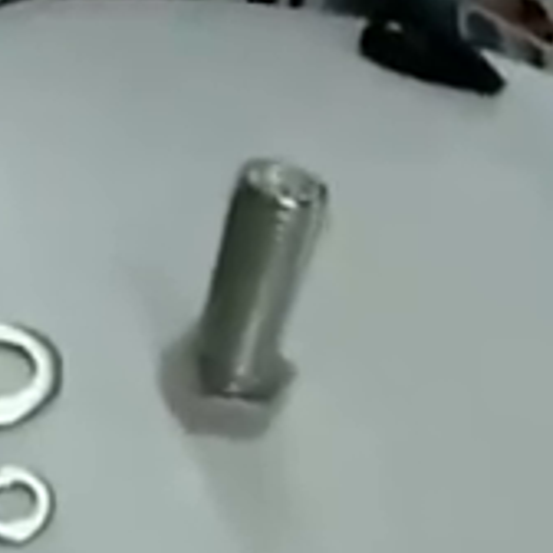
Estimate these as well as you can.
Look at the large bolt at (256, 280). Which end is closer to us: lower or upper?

The upper end

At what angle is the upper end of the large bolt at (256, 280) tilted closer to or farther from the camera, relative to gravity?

2° farther from the camera

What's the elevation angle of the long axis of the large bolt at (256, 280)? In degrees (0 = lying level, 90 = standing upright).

88°

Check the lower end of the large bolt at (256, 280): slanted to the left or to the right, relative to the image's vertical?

To the left

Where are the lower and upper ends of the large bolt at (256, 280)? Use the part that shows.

(222, 398) and (287, 162)

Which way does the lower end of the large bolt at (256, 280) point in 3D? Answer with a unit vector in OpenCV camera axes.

(-0.26, 0.79, 0.55)

